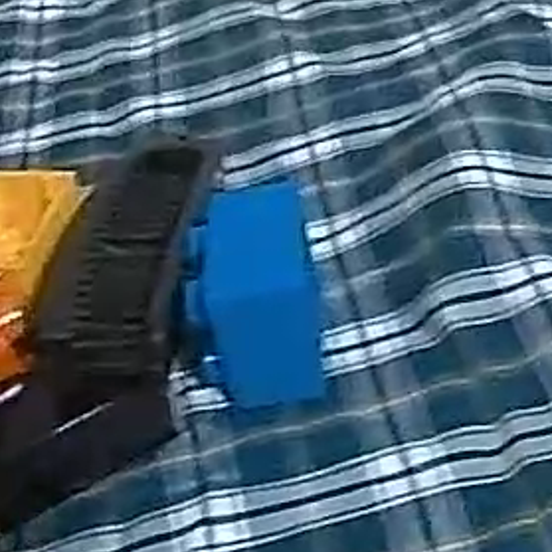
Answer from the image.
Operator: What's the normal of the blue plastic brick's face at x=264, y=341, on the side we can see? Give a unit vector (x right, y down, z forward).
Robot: x=0.04, y=0.65, z=-0.76
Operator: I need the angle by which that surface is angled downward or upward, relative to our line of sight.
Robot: Down by 43°
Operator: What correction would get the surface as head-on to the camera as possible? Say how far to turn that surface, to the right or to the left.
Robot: Turn it left by 3°
